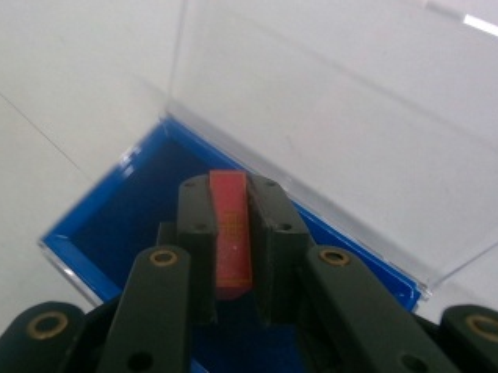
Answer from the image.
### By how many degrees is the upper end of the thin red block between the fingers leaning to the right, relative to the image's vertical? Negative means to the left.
-3

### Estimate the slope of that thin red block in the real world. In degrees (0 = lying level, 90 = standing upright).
3 deg

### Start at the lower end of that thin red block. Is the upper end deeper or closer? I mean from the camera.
Deeper

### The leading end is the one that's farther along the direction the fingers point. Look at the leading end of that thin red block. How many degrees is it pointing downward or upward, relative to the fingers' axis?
Upward by 44 deg

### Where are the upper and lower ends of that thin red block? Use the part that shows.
(231, 169) and (236, 298)

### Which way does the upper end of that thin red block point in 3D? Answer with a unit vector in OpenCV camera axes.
[-0.06, -0.89, 0.45]

